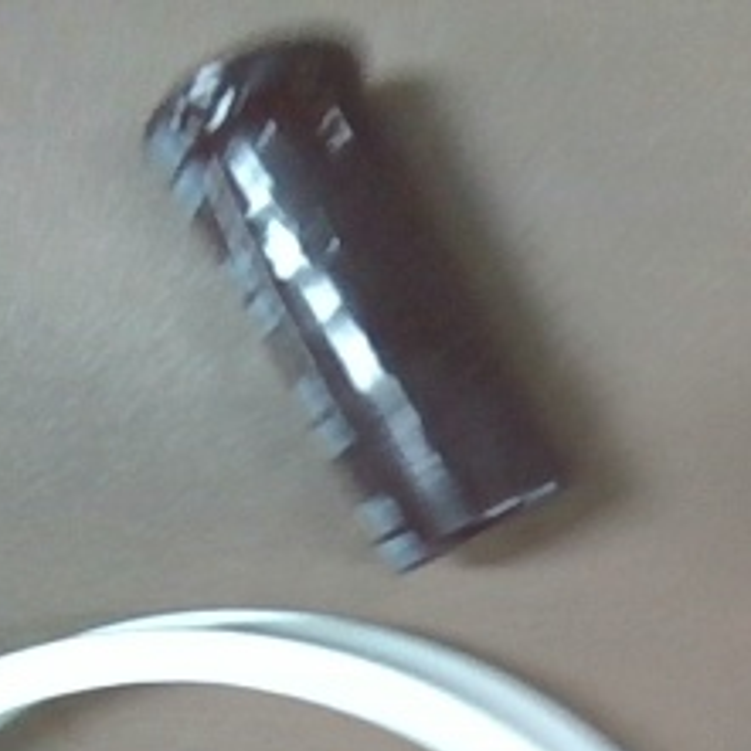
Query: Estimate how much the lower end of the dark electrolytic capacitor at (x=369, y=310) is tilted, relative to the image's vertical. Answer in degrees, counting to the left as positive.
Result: -28
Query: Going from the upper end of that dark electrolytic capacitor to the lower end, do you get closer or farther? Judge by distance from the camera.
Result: Closer.
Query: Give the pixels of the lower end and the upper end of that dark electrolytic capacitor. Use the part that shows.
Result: (x=487, y=530) and (x=231, y=54)
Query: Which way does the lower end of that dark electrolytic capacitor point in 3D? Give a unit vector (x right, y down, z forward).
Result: (0.45, 0.87, -0.18)
